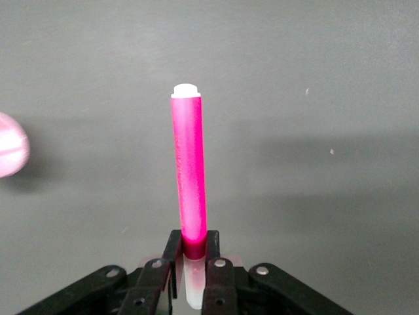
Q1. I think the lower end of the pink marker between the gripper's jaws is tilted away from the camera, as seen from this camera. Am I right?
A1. Yes

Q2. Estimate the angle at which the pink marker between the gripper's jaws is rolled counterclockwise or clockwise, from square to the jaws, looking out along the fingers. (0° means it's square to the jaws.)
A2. Counterclockwise by 1 degree

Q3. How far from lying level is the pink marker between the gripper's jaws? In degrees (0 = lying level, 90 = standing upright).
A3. 1 degree

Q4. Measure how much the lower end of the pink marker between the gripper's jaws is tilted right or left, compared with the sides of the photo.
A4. Right by 3 degrees

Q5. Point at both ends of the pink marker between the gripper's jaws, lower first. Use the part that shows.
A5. [197, 308] and [185, 84]

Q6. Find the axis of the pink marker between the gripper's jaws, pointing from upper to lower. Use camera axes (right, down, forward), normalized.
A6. [0.03, 0.98, 0.21]

